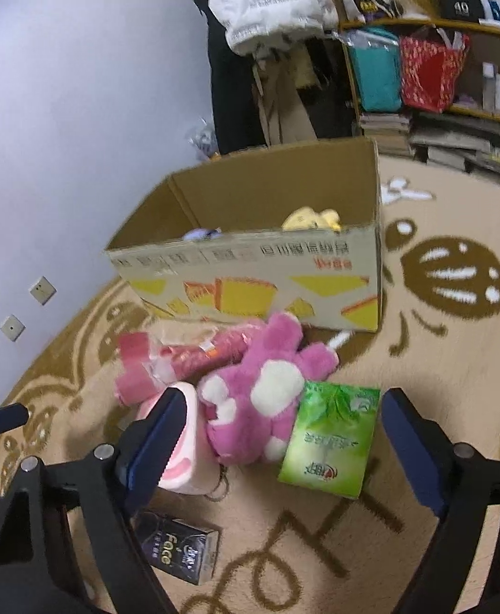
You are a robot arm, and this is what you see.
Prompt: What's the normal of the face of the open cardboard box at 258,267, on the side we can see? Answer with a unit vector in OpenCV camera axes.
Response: [-0.27, 0.82, -0.51]

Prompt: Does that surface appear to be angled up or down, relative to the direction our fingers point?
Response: down

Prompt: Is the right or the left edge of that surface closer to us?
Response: the right edge

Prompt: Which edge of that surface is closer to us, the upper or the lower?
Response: the upper edge

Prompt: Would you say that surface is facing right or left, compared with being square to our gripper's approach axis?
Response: left

